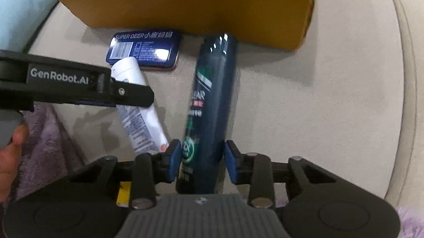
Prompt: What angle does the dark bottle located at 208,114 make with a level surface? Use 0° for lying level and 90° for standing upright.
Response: 9°

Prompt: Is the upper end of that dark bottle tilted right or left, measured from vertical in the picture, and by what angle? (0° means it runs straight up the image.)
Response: 9° right

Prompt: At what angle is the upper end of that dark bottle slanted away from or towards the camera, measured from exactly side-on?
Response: 4° away from the camera

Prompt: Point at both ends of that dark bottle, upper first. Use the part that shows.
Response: 221,32 and 196,196

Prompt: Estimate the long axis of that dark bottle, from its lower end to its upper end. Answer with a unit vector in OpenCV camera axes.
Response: x=0.15, y=-0.99, z=0.04

